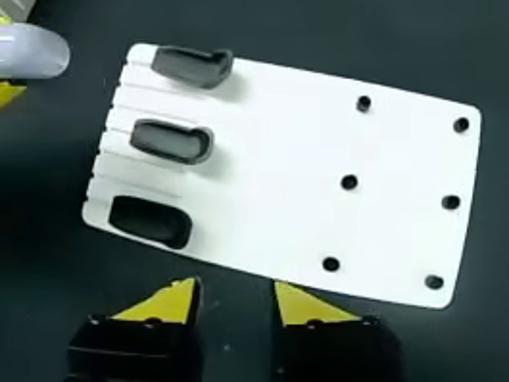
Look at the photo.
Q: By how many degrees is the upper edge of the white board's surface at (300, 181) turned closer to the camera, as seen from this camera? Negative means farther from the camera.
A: -6
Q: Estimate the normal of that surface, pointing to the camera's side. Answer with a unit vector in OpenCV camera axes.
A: [-0.11, -0.08, -0.99]
